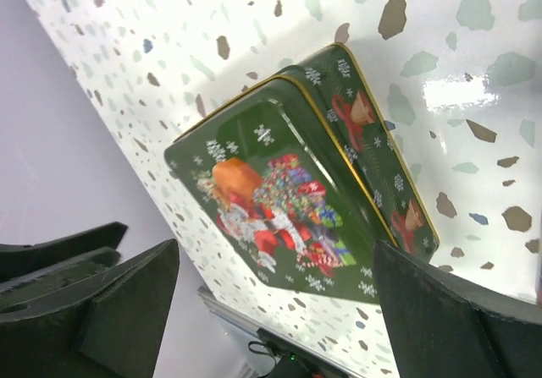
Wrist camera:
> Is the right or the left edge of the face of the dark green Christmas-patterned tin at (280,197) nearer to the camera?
Right.
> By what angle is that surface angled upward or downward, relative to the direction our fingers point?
0°.
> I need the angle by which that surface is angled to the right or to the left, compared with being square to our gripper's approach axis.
35° left.
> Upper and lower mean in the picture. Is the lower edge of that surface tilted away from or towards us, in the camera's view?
Away.
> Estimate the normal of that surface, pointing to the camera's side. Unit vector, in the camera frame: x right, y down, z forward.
(-0.59, 0.59, -0.55)
